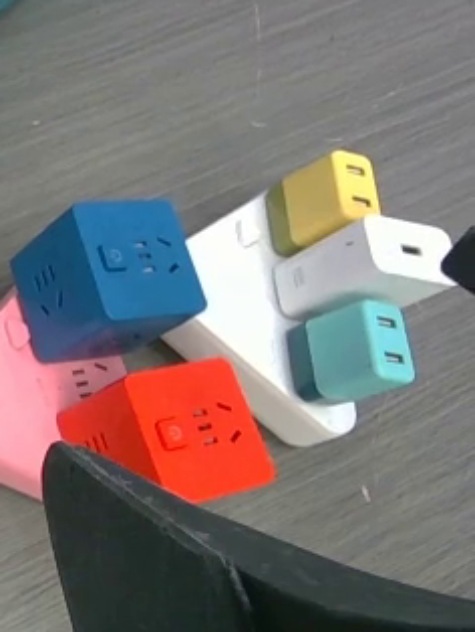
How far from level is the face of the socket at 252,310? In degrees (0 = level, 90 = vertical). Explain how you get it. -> Normal (right, down, forward): [0.61, -0.33, -0.72]
Up: [0.48, -0.35, -0.80]
Result: 9°
